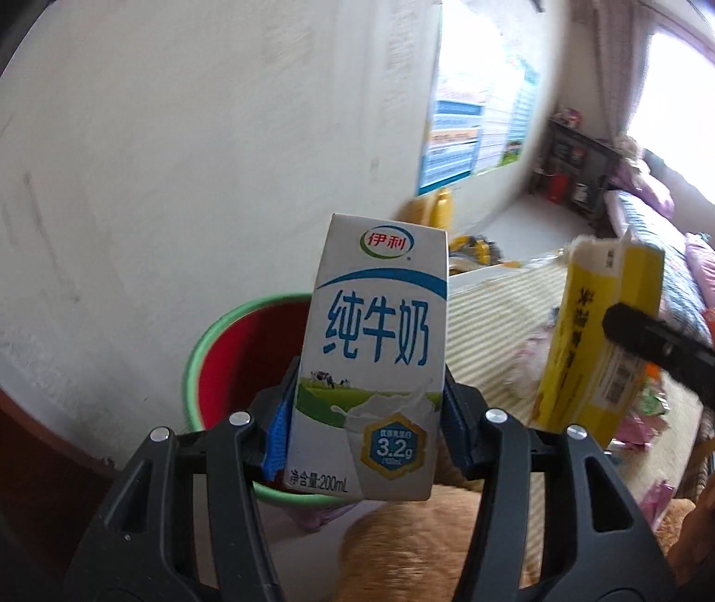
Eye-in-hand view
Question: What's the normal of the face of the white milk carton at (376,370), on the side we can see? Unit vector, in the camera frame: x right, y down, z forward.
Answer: (0.02, -0.32, -0.95)

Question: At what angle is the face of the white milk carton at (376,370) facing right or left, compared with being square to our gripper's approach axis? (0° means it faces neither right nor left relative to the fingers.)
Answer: right by 3°

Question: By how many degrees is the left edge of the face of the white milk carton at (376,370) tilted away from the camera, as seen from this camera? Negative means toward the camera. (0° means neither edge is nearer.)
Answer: -5

